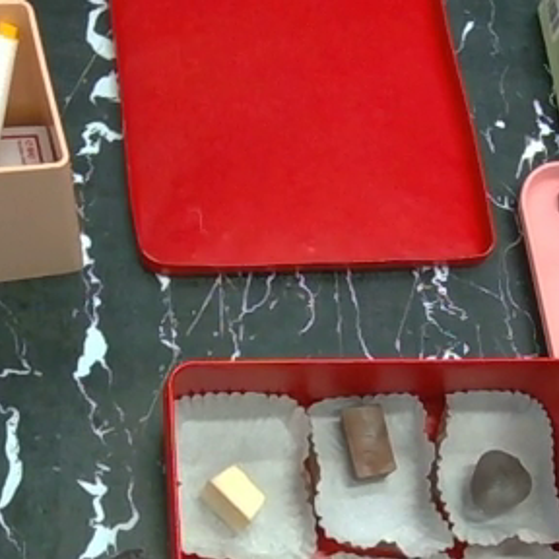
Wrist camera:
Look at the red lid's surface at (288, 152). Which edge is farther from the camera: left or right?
right
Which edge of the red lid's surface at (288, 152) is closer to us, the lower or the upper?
lower
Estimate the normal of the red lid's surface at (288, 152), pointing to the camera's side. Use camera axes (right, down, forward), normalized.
x=0.13, y=-0.48, z=-0.87
